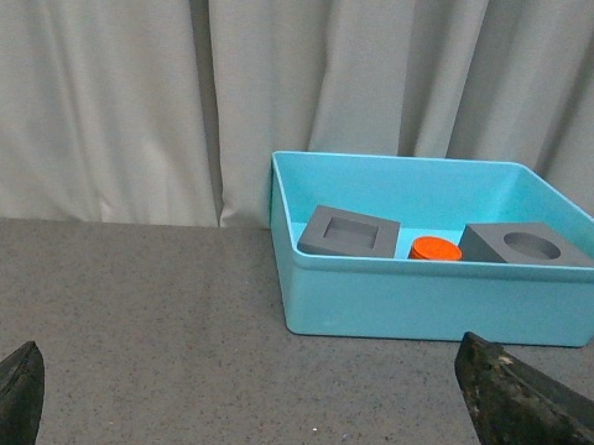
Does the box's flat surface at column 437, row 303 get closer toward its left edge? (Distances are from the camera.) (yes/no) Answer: Yes.
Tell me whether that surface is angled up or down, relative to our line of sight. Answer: Down.
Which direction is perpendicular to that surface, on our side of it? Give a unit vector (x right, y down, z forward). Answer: x=0.11, y=0.57, z=-0.82
